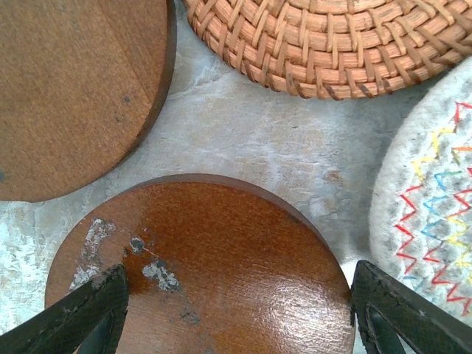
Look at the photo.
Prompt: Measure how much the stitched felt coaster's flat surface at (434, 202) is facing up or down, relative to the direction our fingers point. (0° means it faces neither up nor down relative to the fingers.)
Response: 15° up

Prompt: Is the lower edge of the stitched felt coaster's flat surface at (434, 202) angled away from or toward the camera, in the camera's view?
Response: away

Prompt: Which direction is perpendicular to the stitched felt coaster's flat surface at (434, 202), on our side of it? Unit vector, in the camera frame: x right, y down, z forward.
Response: (0.00, 0.21, -0.98)

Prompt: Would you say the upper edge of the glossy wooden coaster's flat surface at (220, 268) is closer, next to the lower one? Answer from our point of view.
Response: yes

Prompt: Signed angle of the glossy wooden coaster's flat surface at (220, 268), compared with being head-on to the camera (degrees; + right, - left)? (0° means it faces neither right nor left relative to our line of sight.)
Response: -8

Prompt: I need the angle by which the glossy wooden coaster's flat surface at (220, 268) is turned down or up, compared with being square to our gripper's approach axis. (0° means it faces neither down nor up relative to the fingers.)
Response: 17° up

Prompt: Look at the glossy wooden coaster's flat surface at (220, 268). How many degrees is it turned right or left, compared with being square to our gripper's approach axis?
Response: 4° left

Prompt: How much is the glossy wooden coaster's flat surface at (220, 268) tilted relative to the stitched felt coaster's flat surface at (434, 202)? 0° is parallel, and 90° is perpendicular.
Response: 4°

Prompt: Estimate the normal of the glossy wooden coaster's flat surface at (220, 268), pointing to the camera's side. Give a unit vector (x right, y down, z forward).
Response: (-0.07, 0.19, -0.98)

